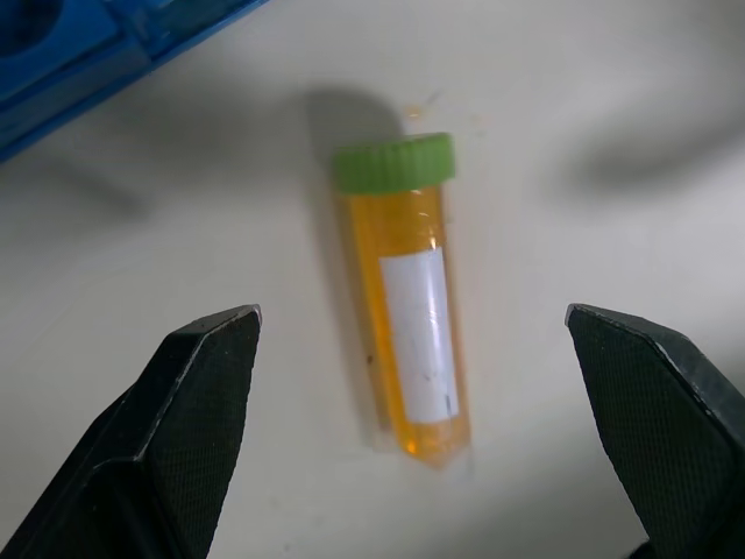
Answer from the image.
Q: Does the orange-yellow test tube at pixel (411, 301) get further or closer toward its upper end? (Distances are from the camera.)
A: Closer.
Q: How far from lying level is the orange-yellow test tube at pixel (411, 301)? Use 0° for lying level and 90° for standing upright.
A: 1°.
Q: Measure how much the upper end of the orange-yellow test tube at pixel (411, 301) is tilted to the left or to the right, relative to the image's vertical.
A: 9° left.
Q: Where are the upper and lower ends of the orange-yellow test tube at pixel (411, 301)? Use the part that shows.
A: (386, 141) and (436, 466)
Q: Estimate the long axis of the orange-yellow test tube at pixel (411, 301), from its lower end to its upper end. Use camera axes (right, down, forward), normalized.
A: [-0.17, -0.95, -0.28]
